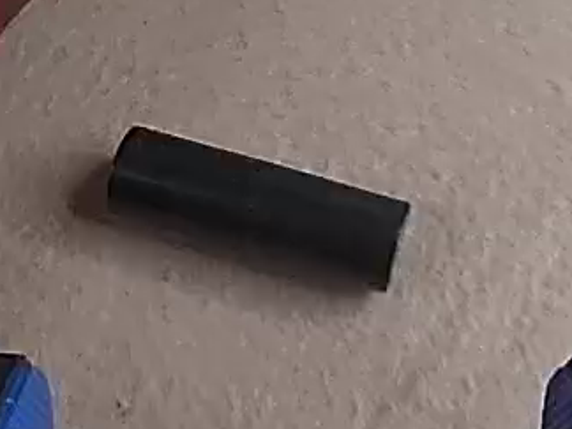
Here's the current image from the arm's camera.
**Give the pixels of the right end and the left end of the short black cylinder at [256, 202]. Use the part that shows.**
[400, 244] and [113, 158]

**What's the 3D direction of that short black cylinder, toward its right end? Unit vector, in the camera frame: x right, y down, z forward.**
[0.95, 0.28, -0.14]

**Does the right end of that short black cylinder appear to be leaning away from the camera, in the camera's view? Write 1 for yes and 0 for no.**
0

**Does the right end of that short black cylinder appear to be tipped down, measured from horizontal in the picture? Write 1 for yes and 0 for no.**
1

